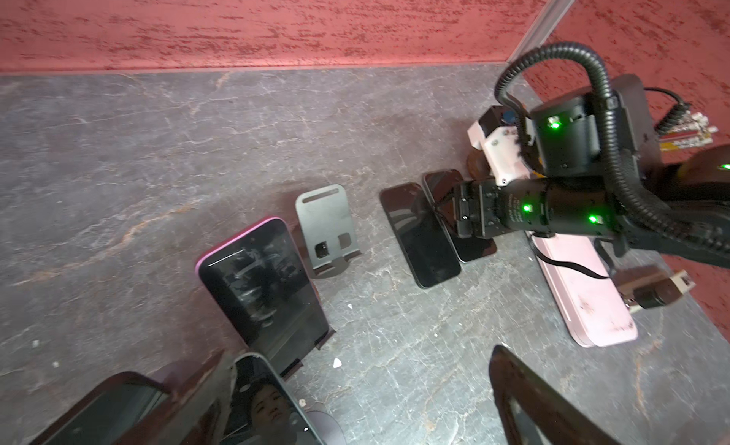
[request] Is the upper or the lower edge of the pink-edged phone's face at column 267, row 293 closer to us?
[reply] Upper.
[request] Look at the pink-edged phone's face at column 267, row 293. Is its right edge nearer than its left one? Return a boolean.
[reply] False
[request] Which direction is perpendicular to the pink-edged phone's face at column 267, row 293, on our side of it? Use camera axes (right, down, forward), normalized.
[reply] (0.66, 0.29, -0.69)
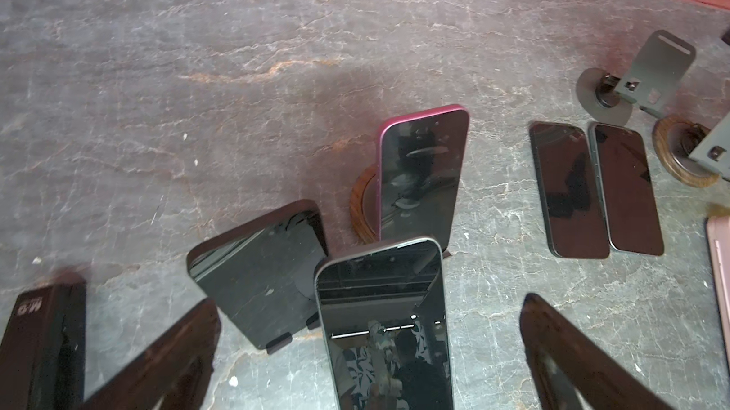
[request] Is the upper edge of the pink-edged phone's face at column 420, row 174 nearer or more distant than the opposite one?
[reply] Nearer.
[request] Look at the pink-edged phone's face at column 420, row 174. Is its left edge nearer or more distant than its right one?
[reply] Nearer.
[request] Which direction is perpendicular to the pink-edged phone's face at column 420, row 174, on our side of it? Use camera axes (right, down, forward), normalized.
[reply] (0.34, 0.64, -0.69)
